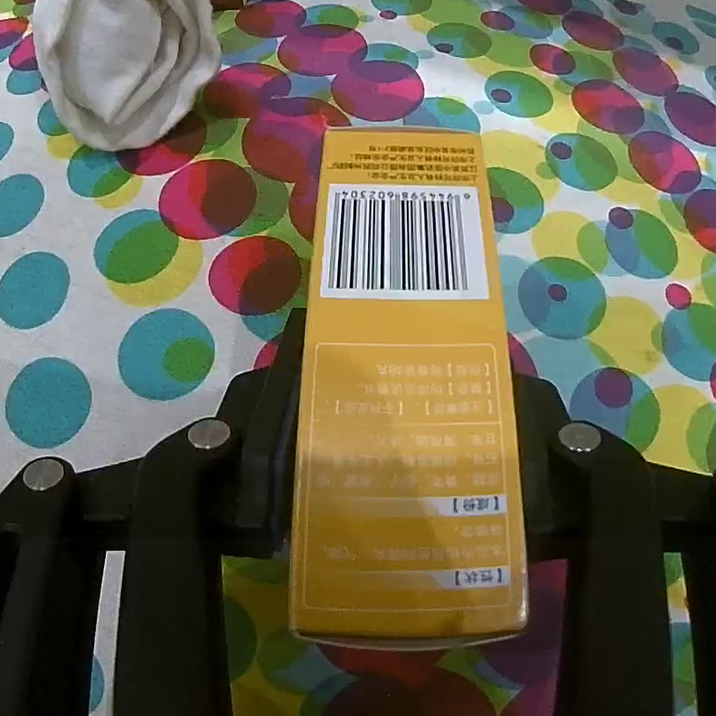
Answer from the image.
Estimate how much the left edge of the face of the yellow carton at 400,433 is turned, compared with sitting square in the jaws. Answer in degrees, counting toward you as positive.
0
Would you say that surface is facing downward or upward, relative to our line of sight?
up
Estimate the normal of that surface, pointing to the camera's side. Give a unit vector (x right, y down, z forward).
(-0.05, -0.37, -0.93)
